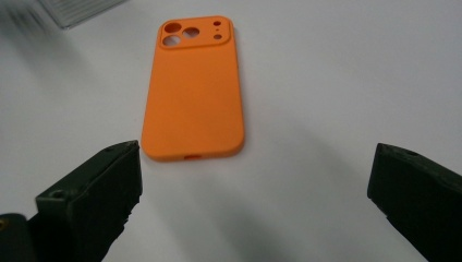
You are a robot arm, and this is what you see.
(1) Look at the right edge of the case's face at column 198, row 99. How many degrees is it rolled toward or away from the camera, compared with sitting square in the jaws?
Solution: Toward the camera by 4 degrees.
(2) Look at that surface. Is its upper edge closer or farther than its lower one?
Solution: Farther.
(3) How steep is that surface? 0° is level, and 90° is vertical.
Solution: 1 degree.
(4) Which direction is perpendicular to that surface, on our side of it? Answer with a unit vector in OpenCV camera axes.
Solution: [-0.07, -0.49, -0.87]
